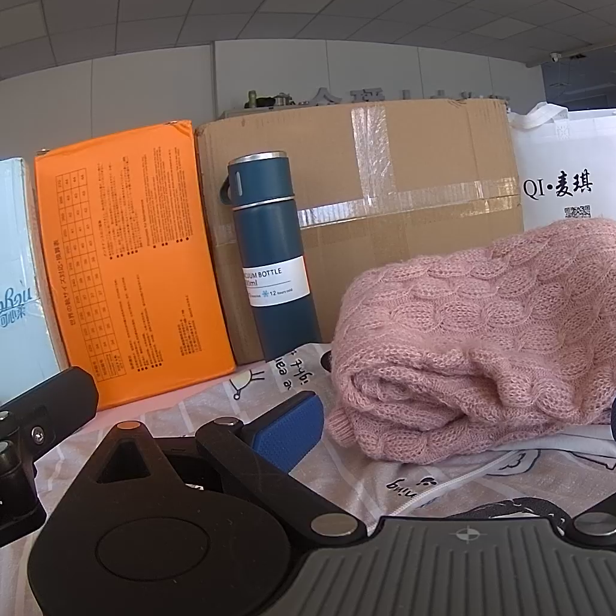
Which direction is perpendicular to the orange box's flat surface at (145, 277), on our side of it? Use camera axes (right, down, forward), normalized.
(0.23, 0.13, -0.96)
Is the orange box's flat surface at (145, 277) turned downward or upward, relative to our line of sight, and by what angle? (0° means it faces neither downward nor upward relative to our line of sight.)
4° down
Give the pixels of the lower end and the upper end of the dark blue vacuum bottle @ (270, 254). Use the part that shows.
(291, 354) and (256, 153)
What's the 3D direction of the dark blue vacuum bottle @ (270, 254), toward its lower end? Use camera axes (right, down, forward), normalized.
(0.19, 0.96, 0.19)
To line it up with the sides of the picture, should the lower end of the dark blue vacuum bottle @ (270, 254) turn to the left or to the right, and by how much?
Turn it 10° left
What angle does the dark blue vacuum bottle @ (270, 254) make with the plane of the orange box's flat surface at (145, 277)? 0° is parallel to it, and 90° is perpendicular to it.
1°
